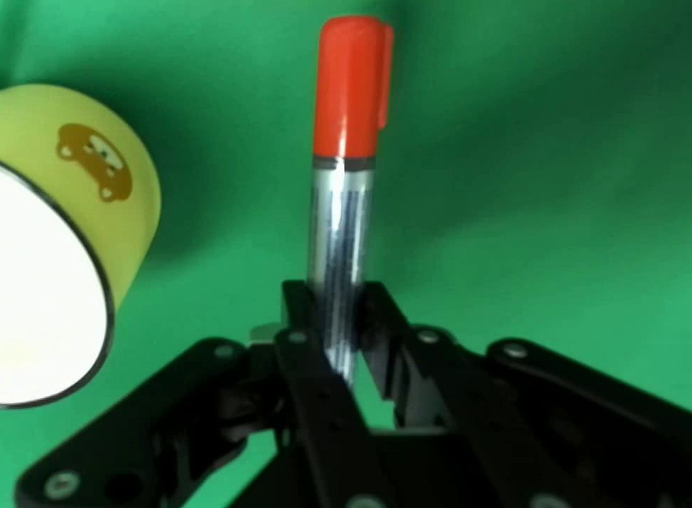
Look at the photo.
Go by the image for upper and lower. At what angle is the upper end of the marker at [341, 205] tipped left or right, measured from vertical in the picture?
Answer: Right by 4°
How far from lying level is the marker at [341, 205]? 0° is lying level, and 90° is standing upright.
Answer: 15°
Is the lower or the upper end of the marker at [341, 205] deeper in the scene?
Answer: Lower
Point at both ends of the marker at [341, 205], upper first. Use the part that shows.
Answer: [355, 16] and [328, 381]
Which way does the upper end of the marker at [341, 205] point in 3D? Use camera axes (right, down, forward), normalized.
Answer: [0.07, -0.96, -0.27]
